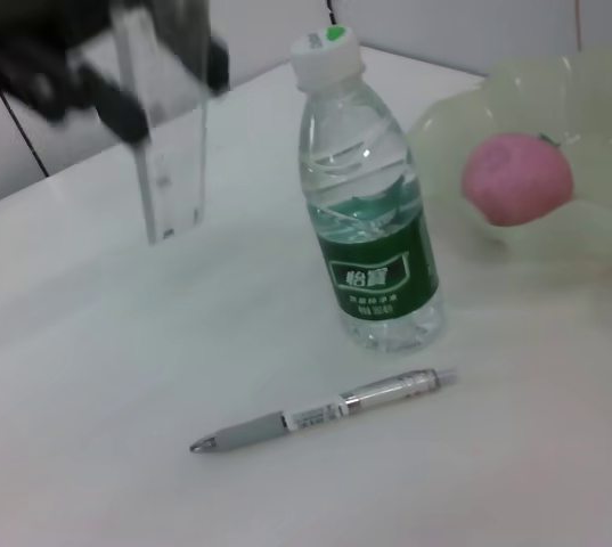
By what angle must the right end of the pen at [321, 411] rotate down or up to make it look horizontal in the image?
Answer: Turn it 17° down
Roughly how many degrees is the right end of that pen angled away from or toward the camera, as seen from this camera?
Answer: 3° toward
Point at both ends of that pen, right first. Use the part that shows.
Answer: [454, 372] and [191, 451]
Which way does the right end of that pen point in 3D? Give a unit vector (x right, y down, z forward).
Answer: (0.95, -0.31, -0.02)
